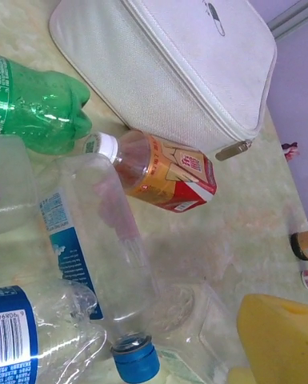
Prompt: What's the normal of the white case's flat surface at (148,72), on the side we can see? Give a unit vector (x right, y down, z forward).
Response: (-0.30, 0.66, -0.69)

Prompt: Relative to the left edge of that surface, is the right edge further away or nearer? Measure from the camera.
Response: nearer

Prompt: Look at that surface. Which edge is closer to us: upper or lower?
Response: upper

